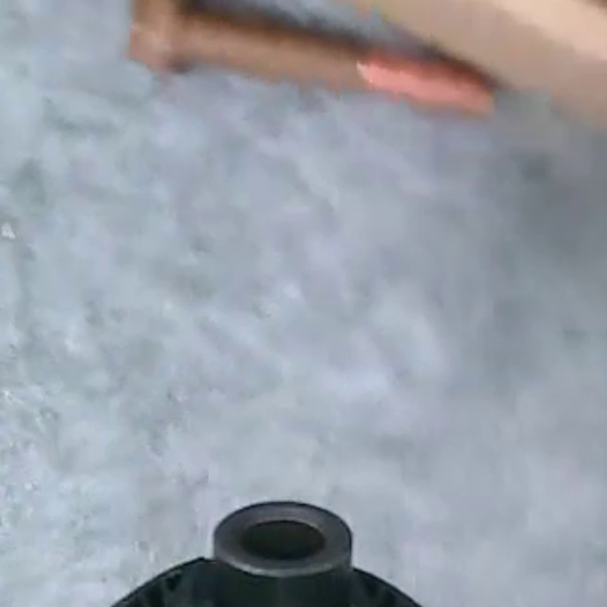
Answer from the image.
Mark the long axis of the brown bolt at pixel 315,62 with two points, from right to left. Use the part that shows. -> 496,90 and 129,33
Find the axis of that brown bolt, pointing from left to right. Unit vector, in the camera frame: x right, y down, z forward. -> (0.99, 0.11, 0.08)
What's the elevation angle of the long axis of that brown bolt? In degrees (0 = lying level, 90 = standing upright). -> 5 degrees
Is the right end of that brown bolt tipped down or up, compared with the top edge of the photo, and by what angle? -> 9 degrees down
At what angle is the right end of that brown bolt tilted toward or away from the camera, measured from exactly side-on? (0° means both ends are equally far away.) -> 4 degrees away
